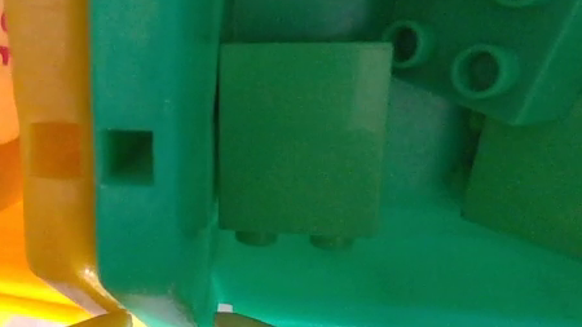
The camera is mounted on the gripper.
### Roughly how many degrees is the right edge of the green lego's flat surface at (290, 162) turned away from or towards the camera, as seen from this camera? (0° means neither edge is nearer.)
away from the camera by 6 degrees

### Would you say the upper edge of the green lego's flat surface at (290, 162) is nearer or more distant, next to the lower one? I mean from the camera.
nearer

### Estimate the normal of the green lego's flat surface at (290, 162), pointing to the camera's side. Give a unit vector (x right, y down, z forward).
x=0.10, y=0.31, z=-0.95

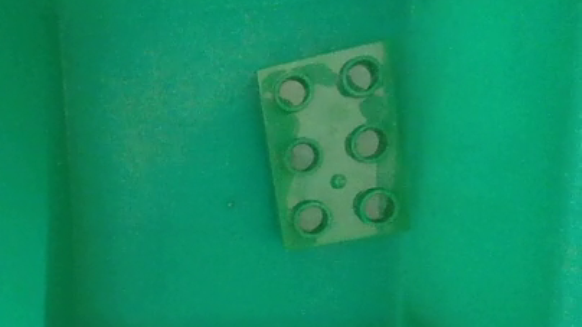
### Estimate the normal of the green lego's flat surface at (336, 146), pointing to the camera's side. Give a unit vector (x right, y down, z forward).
x=0.07, y=0.03, z=-1.00

